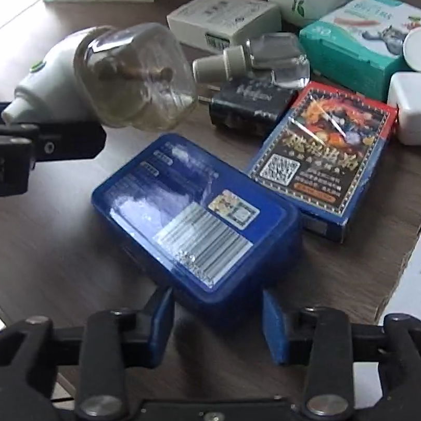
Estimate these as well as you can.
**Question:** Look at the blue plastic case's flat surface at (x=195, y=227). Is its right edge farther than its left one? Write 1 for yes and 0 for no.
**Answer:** 0

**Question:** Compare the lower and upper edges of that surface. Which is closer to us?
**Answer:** lower

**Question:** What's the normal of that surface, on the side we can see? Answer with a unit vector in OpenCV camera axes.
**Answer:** [-0.17, -0.58, -0.79]

